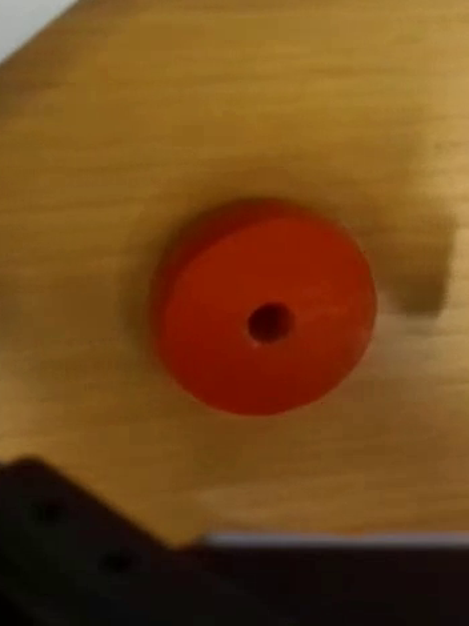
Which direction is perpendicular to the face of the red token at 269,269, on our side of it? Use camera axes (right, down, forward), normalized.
(0.24, 0.46, -0.86)

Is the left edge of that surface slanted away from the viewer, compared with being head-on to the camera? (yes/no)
no

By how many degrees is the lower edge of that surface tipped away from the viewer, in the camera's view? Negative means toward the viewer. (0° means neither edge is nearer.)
26

